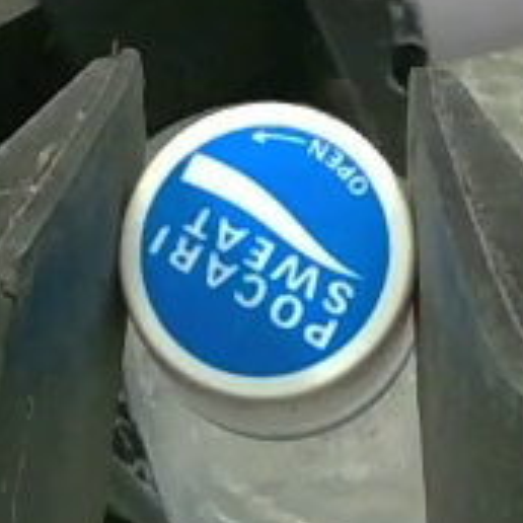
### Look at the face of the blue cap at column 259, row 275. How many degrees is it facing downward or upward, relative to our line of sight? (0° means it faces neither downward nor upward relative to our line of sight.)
7° up

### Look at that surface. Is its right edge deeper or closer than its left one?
closer

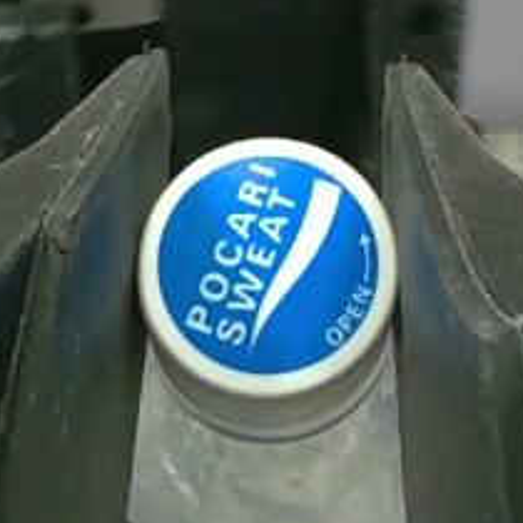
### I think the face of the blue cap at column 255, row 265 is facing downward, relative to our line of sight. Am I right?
no

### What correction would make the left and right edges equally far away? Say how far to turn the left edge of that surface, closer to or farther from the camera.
turn it 3° closer to the camera

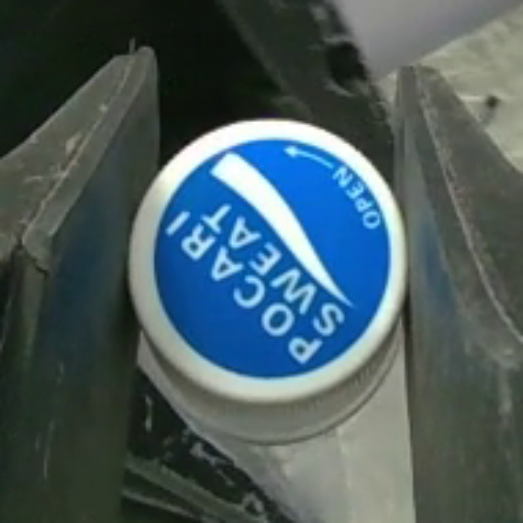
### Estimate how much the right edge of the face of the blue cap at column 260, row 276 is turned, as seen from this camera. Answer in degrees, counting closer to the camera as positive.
0

